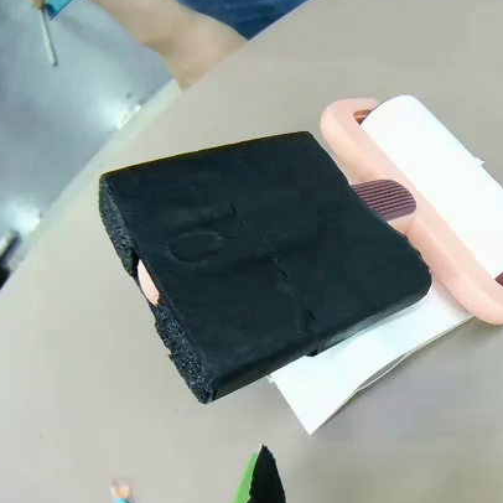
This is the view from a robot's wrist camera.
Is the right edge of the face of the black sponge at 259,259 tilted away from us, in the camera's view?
Yes.
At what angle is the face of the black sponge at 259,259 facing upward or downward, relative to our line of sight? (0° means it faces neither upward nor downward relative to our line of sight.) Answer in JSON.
{"direction": "up", "degrees": 38}
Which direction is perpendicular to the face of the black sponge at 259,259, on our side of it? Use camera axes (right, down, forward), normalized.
[0.19, -0.61, -0.77]
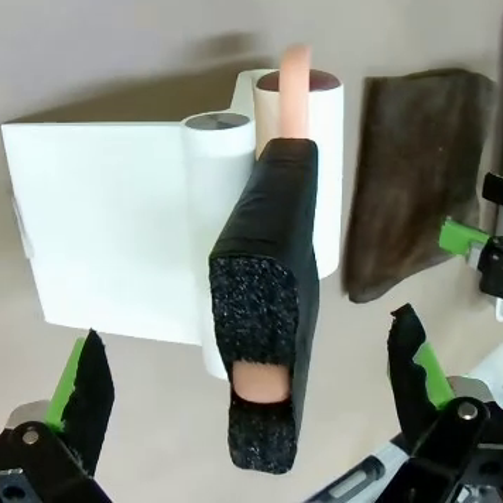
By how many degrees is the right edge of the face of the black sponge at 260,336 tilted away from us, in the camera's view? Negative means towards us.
-8
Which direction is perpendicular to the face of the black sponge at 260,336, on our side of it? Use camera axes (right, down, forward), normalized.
[-0.12, 0.49, -0.86]
